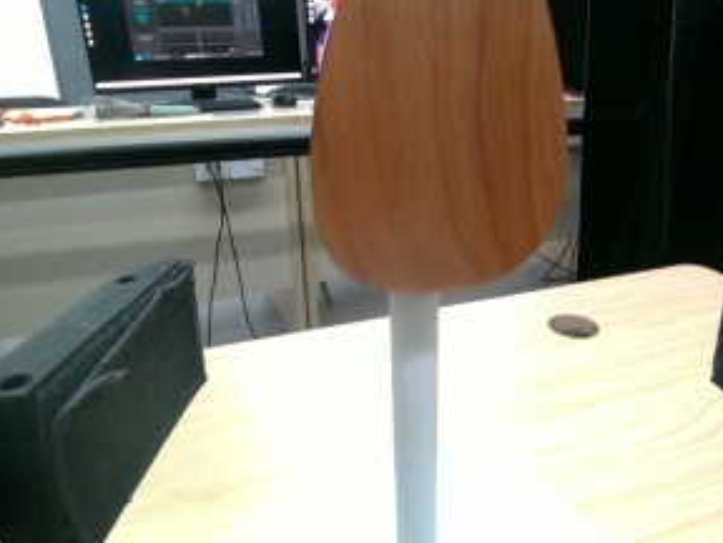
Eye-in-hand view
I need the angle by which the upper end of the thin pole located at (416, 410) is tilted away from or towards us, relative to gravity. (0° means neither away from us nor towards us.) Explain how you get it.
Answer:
Ends: upper (416, 292); lower (415, 541)
Axis, lower to upper (right, down, forward): x=-0.04, y=-0.91, z=-0.42
Up: x=-0.04, y=-0.92, z=-0.38
Result: Towards by 3 degrees
